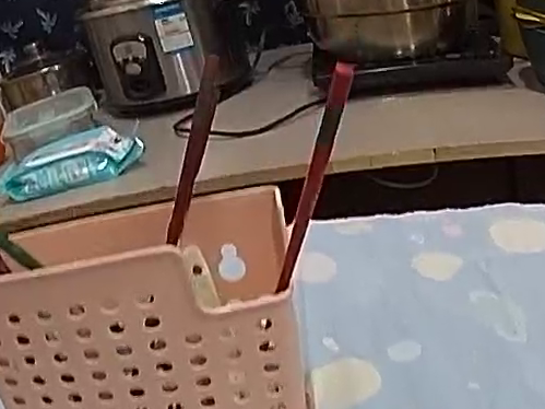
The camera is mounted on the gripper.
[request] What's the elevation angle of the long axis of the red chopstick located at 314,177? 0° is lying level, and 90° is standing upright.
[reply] 62°
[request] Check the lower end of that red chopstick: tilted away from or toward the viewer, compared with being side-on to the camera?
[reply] away from the viewer
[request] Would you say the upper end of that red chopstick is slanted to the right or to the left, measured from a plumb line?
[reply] to the right
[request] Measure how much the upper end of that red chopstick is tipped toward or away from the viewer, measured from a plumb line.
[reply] 20° toward the viewer
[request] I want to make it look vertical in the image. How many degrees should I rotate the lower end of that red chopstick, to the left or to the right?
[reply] turn it 16° to the right
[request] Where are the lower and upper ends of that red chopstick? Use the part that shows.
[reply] 280,293 and 347,61
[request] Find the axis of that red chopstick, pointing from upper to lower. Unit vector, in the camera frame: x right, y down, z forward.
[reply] [-0.18, 0.72, 0.67]
